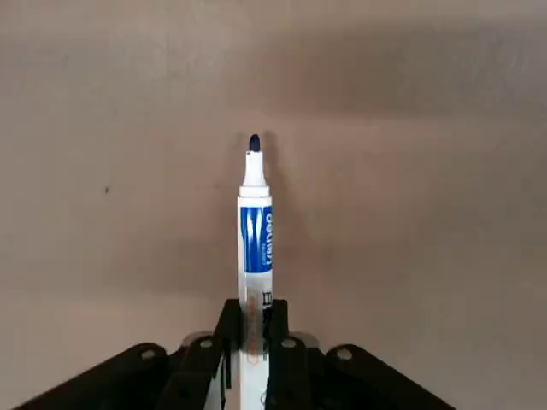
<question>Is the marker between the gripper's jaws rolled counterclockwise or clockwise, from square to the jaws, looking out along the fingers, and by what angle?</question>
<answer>0 deg</answer>
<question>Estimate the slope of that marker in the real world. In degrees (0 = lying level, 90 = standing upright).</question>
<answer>21 deg</answer>
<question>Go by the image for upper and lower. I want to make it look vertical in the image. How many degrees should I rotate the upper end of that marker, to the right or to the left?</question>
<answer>0 deg</answer>
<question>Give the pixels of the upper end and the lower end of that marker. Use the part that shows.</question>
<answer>x=254, y=134 and x=255, y=409</answer>
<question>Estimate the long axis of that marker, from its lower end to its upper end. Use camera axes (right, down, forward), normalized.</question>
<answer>x=0.00, y=-1.00, z=-0.02</answer>
